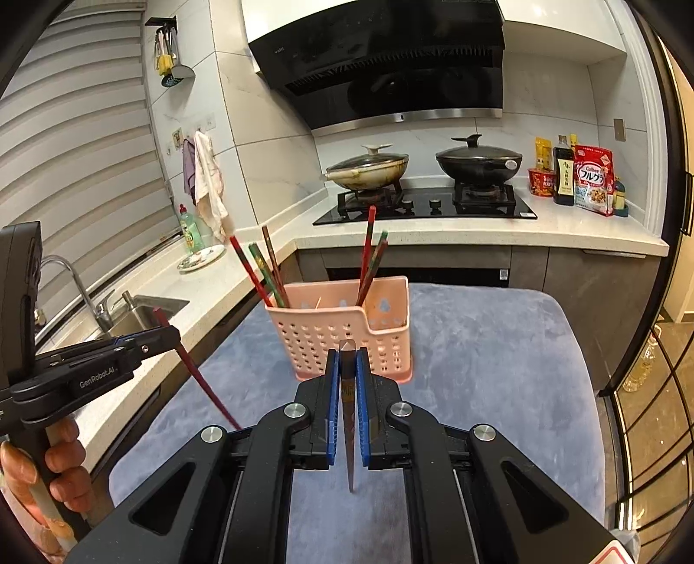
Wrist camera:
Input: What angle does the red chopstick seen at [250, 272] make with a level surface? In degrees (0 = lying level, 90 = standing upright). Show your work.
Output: Ends: lower [271, 308]; upper [231, 236]
Axis, upper to lower (right, down, forward): (0.35, 0.83, 0.44)
Up: (-0.19, -0.85, -0.49)
Result: 80°
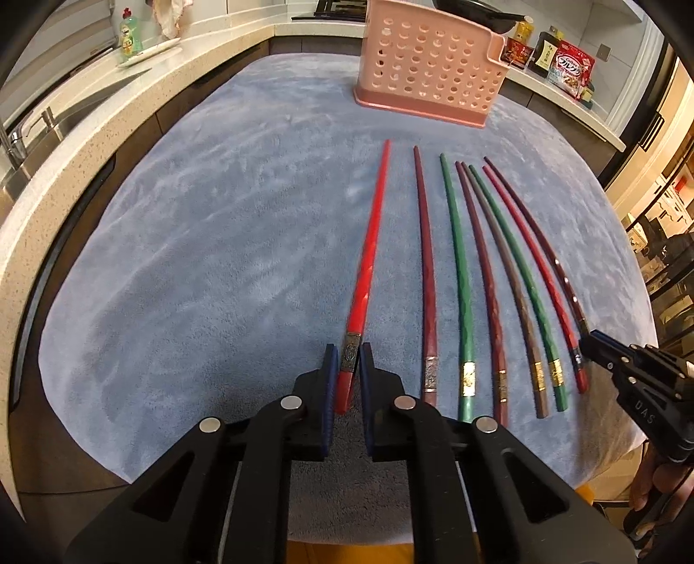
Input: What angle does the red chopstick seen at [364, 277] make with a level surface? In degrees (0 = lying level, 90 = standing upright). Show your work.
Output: Ends: upper [388, 139]; lower [338, 414]
Axis, lower to upper (right, down, forward): (0.19, -0.86, 0.48)
Up: (0.10, -0.46, -0.88)
Result: 1°
